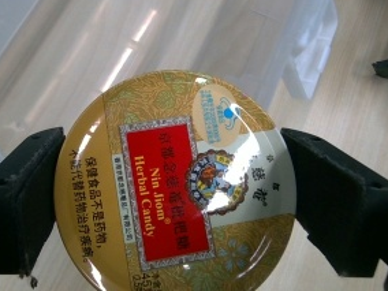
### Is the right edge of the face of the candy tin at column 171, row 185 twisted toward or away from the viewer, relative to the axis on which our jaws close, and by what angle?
away from the viewer by 2 degrees

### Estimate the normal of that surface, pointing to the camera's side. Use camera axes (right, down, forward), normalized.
[0.19, -0.04, -0.98]

